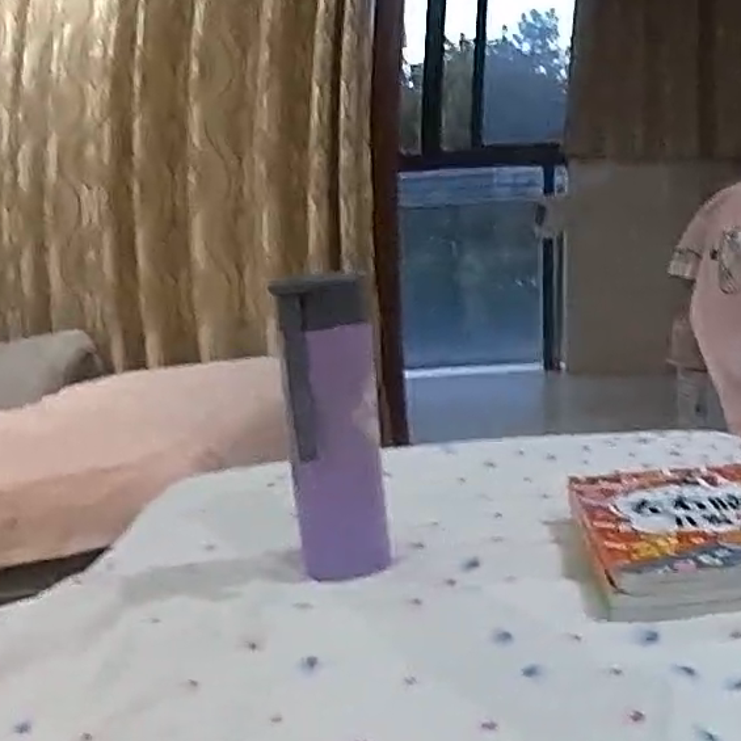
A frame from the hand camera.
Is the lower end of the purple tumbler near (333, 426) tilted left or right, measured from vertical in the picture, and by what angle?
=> Right by 5 degrees
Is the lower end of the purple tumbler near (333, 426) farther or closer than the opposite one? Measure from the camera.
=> Farther
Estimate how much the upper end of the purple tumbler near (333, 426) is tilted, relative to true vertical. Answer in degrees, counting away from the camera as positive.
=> 0
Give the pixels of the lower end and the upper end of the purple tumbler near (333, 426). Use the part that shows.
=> (350, 578) and (326, 274)
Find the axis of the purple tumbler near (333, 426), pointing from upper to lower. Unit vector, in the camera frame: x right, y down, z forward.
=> (0.07, 0.98, 0.17)
